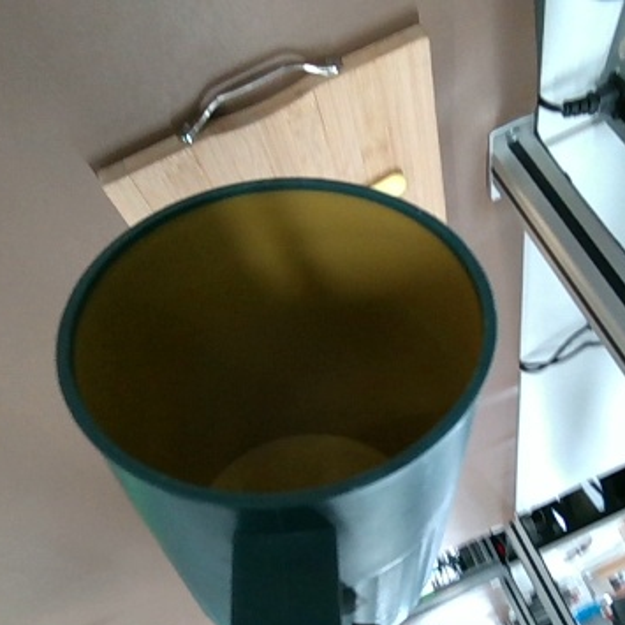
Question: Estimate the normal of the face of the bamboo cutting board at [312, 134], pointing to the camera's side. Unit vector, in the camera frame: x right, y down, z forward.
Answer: [0.35, 0.73, -0.59]

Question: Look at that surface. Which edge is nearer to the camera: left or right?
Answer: Left.

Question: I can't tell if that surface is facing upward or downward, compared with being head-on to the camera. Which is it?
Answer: Down.

